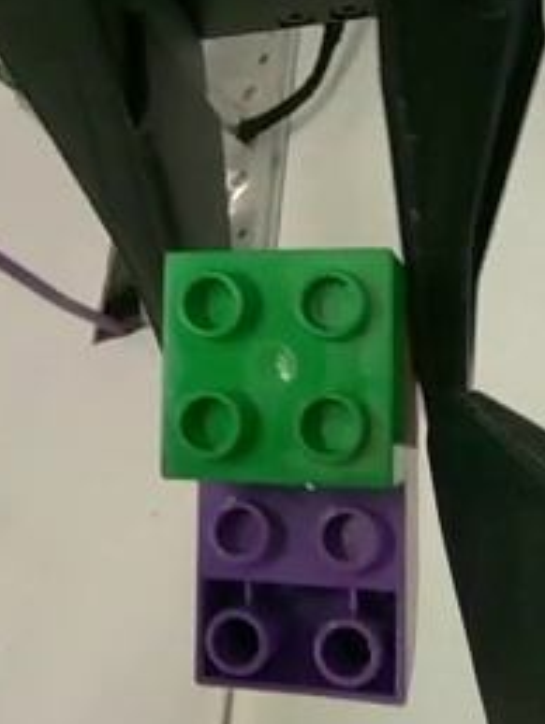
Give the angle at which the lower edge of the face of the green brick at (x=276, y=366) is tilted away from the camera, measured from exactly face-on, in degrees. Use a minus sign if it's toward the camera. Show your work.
Normal (right, down, forward): x=-0.18, y=-0.06, z=-0.98
Result: -3
